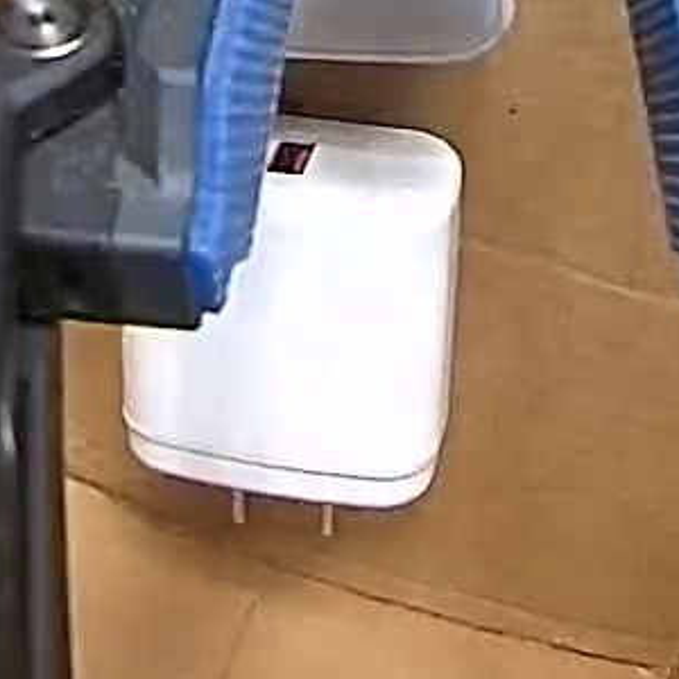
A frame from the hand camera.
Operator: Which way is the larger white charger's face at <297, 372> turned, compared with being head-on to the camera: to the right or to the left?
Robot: left
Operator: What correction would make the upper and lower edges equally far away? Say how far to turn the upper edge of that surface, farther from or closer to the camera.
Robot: turn it 32 deg farther from the camera
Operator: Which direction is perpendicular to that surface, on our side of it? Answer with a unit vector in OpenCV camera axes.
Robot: (-0.10, 0.50, -0.86)
